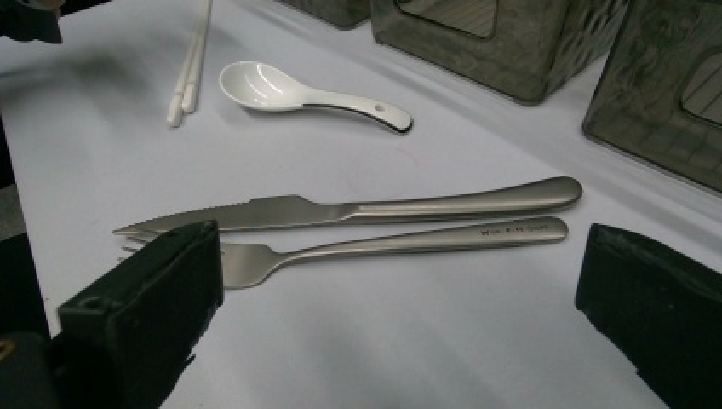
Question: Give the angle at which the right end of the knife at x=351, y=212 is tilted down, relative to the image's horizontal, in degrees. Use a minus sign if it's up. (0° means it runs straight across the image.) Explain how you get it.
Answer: Ends: right x=582, y=201; left x=114, y=222
Result: -3

